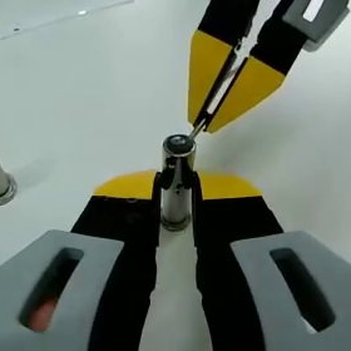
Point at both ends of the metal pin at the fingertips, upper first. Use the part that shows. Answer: column 178, row 135 and column 175, row 229
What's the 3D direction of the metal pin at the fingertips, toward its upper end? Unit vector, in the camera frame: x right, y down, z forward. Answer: (0.02, -0.68, -0.73)
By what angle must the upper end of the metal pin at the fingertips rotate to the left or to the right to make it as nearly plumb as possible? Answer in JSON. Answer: {"turn": "right", "degrees": 2}
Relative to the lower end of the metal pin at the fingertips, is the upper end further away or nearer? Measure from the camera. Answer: Nearer.
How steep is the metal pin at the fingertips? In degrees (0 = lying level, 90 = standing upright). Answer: 84°.
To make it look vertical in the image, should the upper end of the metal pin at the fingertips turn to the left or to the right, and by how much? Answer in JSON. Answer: {"turn": "left", "degrees": 2}
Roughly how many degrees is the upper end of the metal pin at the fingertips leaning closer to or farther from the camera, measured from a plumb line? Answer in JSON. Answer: {"direction": "farther", "degrees": 6}
